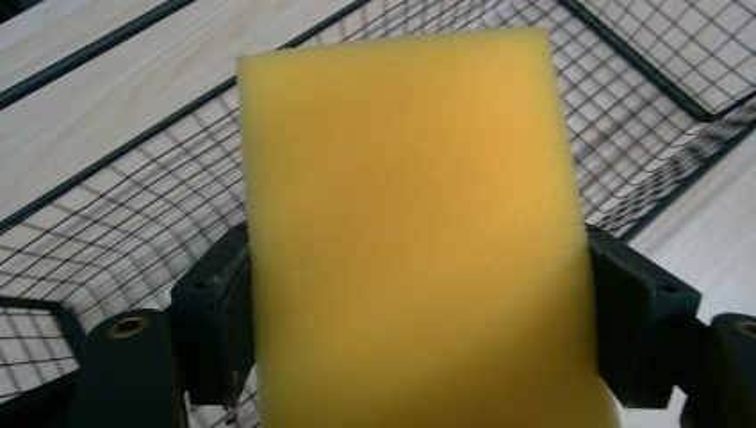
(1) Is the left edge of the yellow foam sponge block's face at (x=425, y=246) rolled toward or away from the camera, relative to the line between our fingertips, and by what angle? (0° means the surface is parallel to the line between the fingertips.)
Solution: toward by 2°
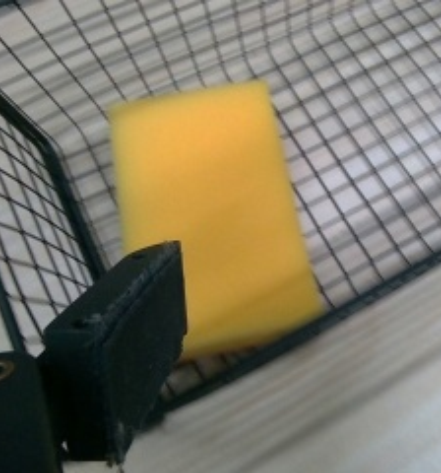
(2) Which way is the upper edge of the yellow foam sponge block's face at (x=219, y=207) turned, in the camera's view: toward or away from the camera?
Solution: away
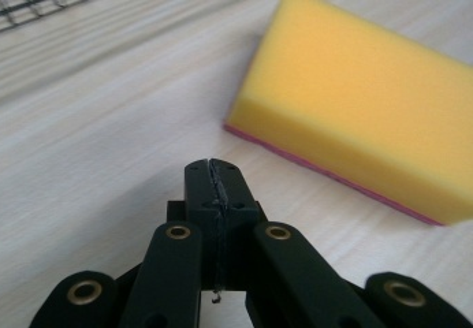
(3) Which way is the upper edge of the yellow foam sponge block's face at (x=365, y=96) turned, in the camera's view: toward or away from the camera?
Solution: away
